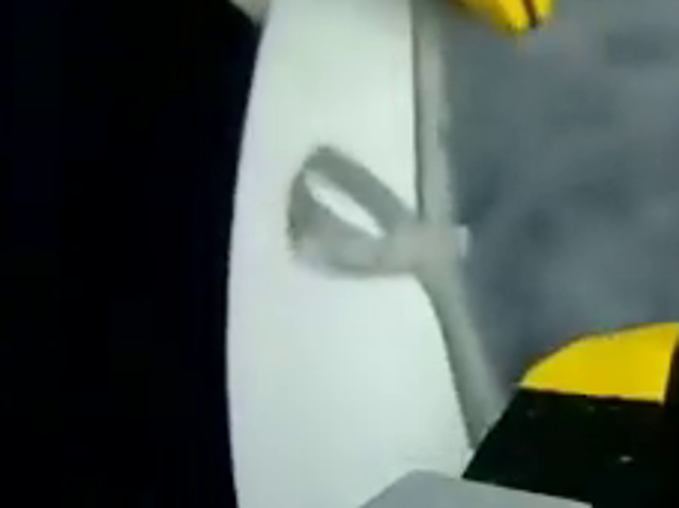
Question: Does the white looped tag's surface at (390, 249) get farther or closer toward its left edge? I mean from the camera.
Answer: farther

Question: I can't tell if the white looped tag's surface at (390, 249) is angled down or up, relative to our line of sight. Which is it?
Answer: up

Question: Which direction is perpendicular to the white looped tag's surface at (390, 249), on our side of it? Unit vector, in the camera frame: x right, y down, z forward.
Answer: x=-0.29, y=-0.45, z=-0.84

